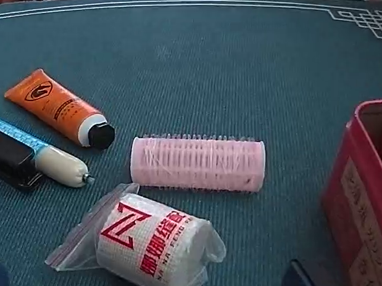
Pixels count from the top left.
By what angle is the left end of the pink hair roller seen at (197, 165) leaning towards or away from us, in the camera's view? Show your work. Ends: left (130, 160); right (264, 169)
Axis, right to left (right, down, forward): x=-1.00, y=-0.06, z=0.04
Result: 1° away from us.
